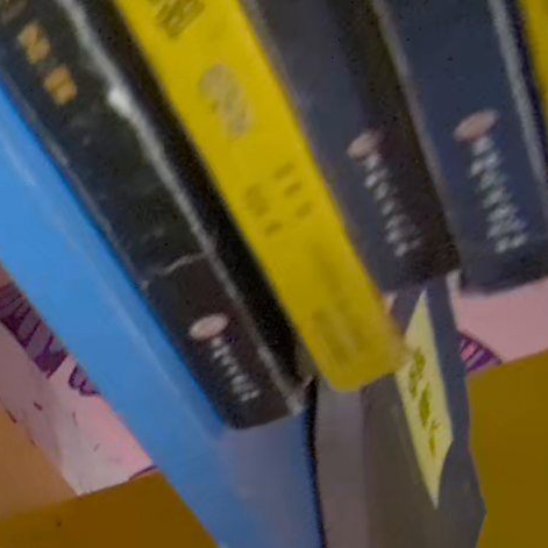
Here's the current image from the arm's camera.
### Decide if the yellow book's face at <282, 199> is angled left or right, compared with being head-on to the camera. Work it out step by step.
Normal (right, down, forward): x=0.34, y=0.65, z=-0.68
Result: Right.

